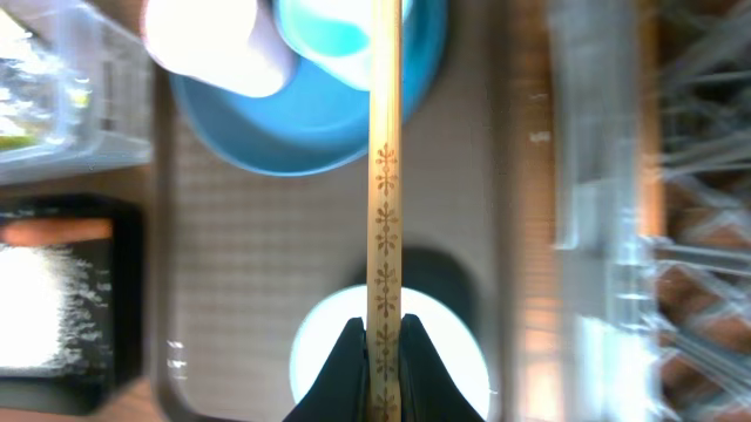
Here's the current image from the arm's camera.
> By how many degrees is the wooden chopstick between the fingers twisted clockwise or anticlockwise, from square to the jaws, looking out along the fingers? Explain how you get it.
Ends: upper (386, 0); lower (382, 421)
Axis, lower to upper (right, down, forward): (0.01, -0.99, 0.12)
Fingers: (0.00, -0.42, 0.91)
Result: 0 deg.
